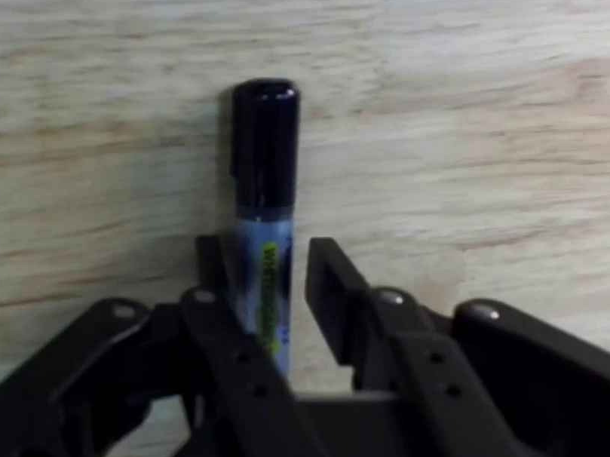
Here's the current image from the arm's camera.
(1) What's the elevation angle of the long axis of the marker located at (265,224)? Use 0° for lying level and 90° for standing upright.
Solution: 5°
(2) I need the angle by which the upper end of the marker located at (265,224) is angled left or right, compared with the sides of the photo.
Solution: 1° right
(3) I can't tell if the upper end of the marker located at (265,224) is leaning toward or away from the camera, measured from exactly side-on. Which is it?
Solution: toward the camera
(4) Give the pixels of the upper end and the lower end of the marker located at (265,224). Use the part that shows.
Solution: (266,78) and (263,372)
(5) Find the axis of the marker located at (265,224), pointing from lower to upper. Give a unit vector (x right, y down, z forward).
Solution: x=0.03, y=-0.97, z=-0.25
